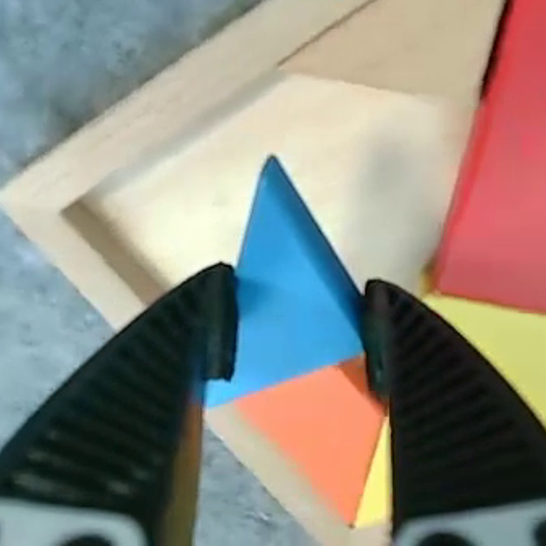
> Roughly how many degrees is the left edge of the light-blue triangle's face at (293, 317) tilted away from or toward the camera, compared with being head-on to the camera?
Away by 18 degrees.
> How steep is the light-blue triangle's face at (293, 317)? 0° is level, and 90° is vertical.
14 degrees.
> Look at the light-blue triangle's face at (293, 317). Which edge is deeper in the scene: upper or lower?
Lower.
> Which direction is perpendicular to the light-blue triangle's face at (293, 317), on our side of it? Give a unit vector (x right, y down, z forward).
(-0.30, 0.44, -0.85)
